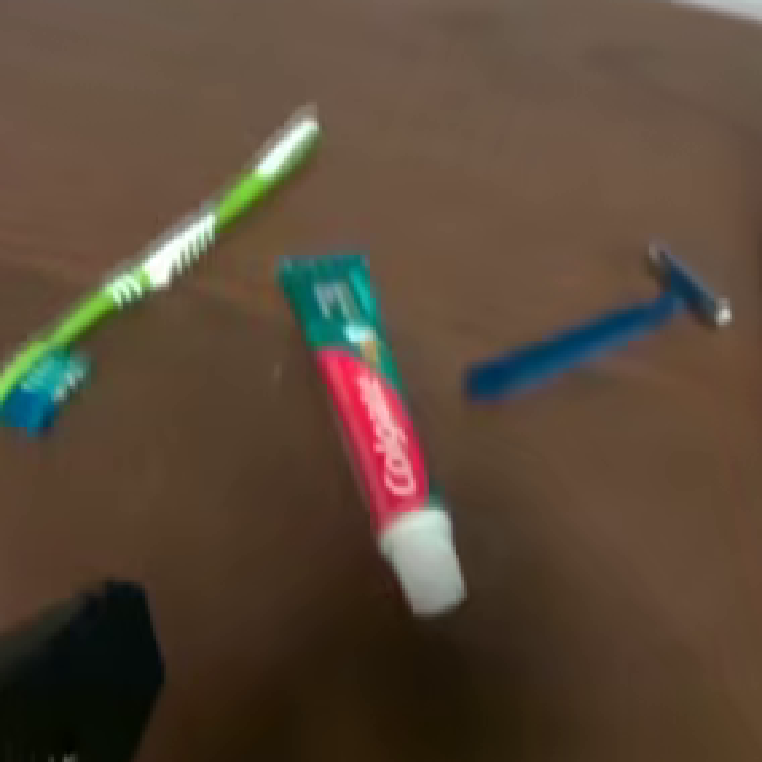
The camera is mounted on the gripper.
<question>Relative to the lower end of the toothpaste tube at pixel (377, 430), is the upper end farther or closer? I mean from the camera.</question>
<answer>Farther.</answer>
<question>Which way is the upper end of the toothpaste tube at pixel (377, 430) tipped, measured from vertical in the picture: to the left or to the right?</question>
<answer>Left.</answer>
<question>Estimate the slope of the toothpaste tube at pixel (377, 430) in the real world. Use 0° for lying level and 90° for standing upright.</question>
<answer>2°.</answer>
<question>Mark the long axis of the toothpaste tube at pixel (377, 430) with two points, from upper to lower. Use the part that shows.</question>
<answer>(315, 251) and (442, 613)</answer>
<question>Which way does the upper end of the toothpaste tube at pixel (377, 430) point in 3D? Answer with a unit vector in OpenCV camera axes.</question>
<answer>[-0.27, -0.73, 0.62]</answer>
